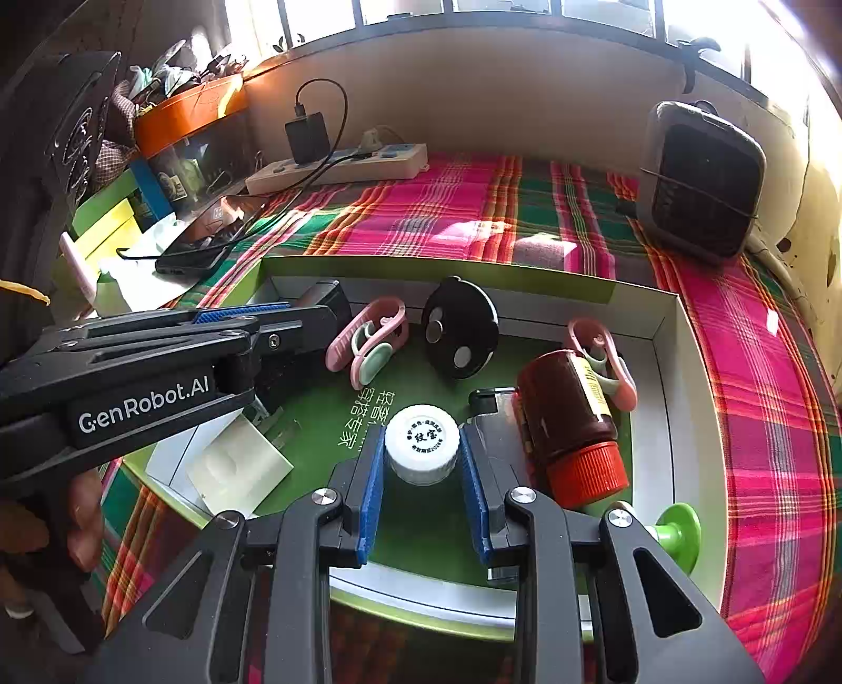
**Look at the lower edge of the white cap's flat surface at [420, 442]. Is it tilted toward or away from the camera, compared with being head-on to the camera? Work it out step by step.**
Normal (right, down, forward): (-0.04, -0.68, -0.73)
Result: toward the camera

